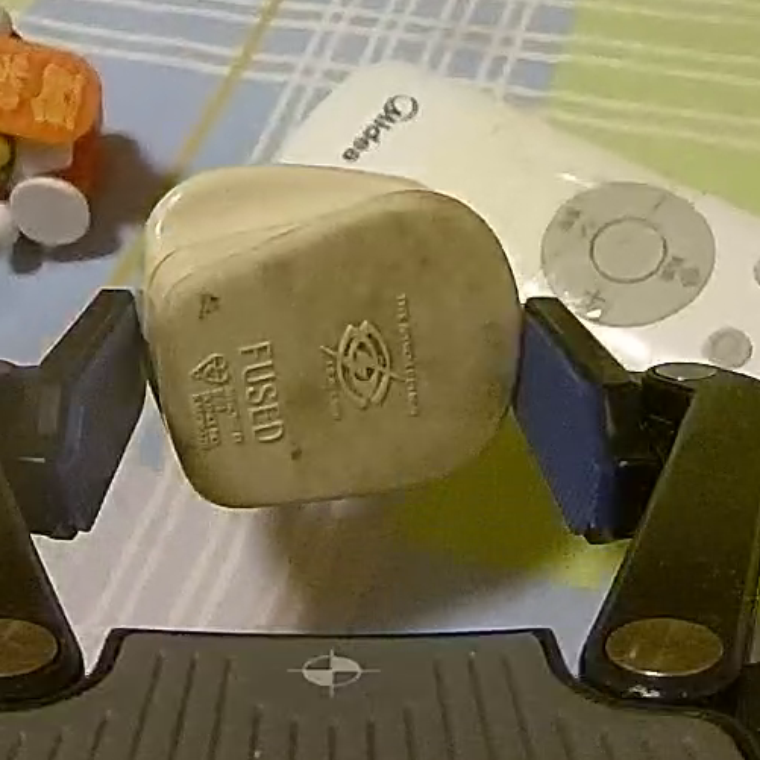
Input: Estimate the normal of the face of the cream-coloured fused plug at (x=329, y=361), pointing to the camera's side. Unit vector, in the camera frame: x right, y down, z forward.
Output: (0.18, 0.40, -0.90)
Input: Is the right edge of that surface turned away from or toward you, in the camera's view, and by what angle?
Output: 8° away from me
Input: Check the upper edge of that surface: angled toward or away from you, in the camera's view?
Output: toward me
